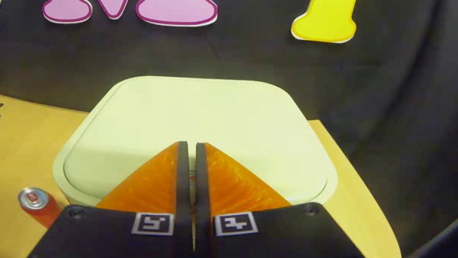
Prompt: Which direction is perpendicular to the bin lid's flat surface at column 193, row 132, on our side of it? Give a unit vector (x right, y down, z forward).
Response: [0.12, -0.78, -0.62]

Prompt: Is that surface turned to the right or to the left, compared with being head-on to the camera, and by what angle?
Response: to the right by 5°

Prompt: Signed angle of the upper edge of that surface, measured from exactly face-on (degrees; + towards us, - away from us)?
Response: -50

